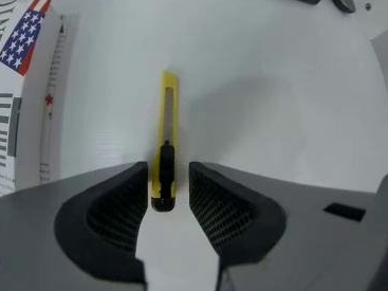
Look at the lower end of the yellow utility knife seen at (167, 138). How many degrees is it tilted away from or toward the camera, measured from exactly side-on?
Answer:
7° toward the camera
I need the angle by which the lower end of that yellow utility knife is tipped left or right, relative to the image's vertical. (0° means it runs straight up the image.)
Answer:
4° left
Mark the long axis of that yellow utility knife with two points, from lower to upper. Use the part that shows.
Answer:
(161, 211) and (172, 71)
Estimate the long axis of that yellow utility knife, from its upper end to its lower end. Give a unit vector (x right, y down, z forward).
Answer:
(-0.03, 1.00, -0.06)
